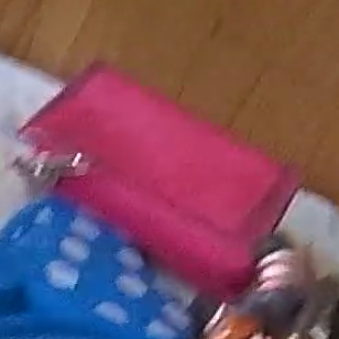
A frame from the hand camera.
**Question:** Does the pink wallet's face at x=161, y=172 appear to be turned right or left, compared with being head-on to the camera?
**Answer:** Right.

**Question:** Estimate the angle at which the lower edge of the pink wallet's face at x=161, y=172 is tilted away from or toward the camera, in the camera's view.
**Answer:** 47 deg toward.

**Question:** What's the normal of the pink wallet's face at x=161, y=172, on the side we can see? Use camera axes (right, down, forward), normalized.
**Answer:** [0.25, -0.71, -0.65]

